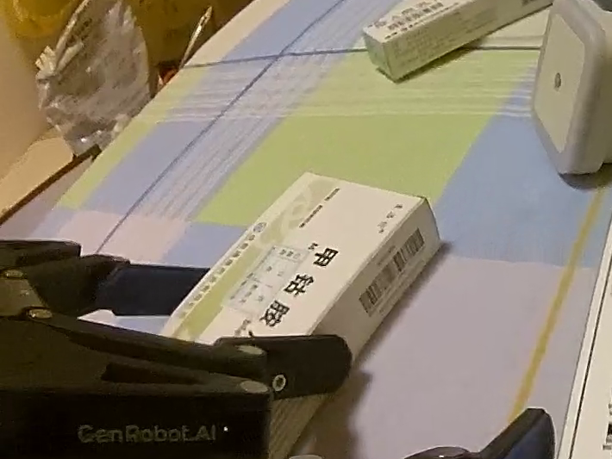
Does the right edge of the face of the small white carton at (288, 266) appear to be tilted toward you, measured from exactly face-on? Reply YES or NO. YES
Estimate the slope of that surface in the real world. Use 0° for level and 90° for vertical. 3 degrees
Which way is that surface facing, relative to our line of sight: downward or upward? up
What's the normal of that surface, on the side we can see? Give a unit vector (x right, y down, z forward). x=-0.38, y=-0.74, z=-0.56
